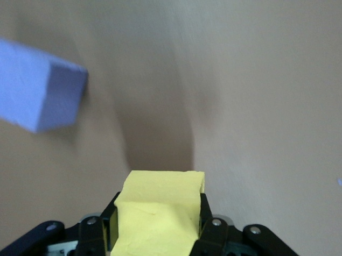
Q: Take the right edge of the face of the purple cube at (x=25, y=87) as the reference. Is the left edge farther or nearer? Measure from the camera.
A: farther
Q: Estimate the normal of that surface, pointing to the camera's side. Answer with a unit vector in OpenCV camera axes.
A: (-0.10, 0.17, -0.98)
